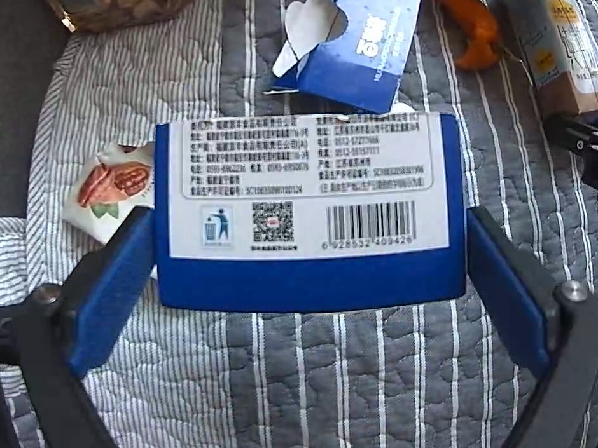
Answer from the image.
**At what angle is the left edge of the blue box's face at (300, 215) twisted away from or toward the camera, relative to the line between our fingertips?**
2 degrees away from the camera.

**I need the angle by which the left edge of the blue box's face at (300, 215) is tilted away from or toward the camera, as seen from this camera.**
2 degrees away from the camera.

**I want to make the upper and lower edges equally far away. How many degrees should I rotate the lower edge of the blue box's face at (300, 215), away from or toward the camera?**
Turn it 2 degrees toward the camera.

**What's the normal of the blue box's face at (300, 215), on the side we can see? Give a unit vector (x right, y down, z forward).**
[-0.03, 0.06, -1.00]

